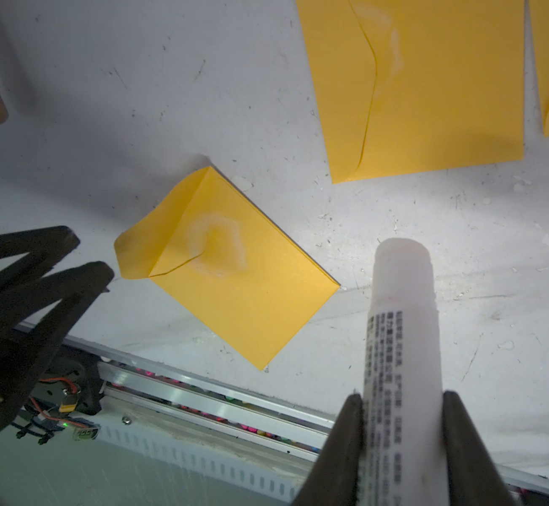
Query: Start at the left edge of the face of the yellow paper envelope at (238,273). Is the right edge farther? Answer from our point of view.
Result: no
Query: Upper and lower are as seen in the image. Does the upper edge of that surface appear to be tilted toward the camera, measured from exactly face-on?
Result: yes
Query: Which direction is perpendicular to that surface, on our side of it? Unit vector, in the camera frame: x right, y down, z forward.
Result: x=-0.51, y=0.38, z=-0.78
